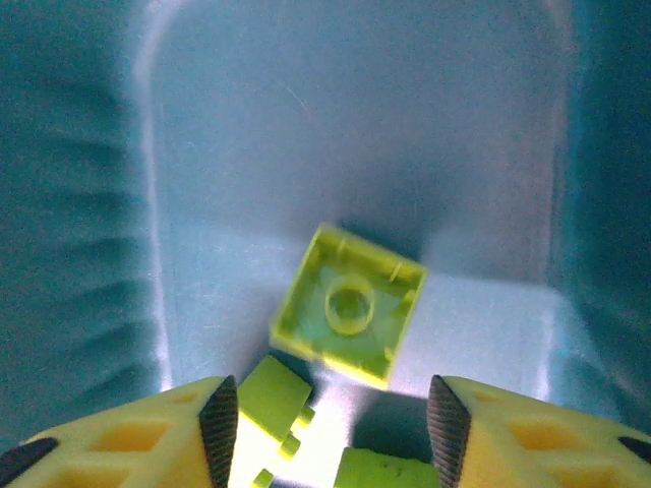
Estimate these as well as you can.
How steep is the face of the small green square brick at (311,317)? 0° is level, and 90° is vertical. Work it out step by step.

Normal (right, down, forward): x=-0.14, y=-0.14, z=-0.98
Up: x=-0.24, y=0.15, z=-0.96
Result: 17°

